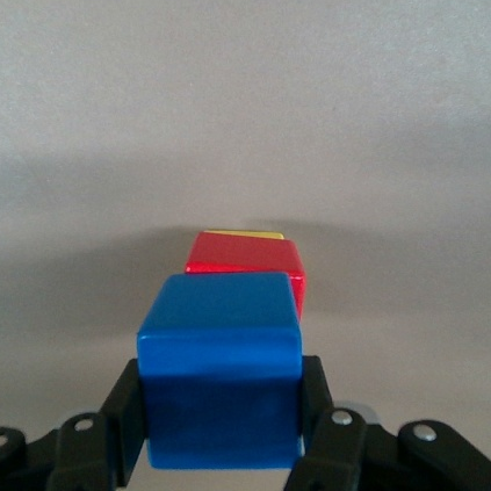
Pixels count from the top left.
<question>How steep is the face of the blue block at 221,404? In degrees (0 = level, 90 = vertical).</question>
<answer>3 degrees</answer>
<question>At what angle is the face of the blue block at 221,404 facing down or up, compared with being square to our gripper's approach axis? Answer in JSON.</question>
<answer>{"direction": "down", "degrees": 6}</answer>
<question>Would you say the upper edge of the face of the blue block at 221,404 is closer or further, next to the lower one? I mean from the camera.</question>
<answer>closer</answer>
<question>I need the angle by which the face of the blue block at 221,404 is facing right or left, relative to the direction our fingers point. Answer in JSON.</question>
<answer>{"direction": "left", "degrees": 2}</answer>
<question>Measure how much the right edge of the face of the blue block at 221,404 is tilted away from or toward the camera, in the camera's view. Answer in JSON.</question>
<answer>{"direction": "toward", "degrees": 6}</answer>
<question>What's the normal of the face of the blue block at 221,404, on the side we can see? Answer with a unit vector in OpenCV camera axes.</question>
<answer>x=-0.04, y=0.28, z=-0.96</answer>
